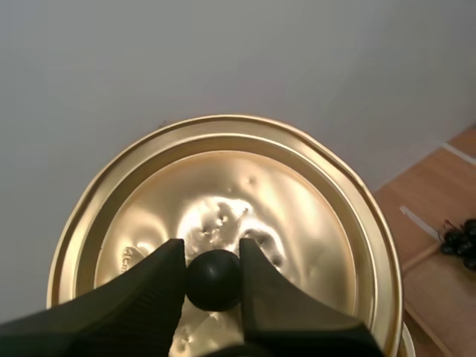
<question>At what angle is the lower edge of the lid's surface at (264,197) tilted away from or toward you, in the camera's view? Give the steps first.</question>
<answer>Normal (right, down, forward): [-0.07, -0.17, -0.98]
Result: 6° toward me</answer>
